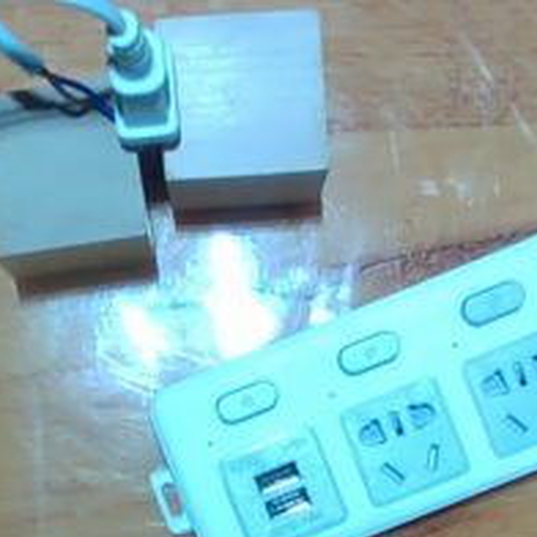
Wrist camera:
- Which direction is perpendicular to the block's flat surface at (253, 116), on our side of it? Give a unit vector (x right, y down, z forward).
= [0.03, -0.13, -0.99]
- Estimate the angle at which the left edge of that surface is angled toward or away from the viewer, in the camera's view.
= 1° toward
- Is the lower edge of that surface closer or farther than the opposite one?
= closer
